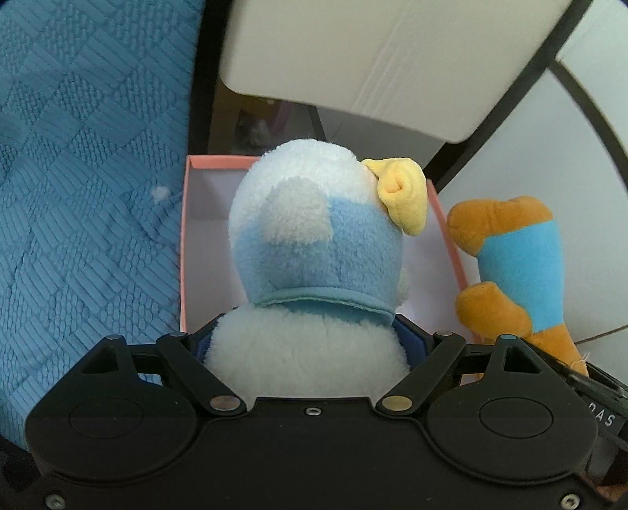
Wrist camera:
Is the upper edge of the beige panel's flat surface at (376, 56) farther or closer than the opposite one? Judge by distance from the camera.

Closer.

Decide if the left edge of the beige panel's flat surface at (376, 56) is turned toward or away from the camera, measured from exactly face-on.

Toward.

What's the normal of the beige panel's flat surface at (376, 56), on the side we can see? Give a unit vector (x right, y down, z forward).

(0.18, 0.88, -0.44)

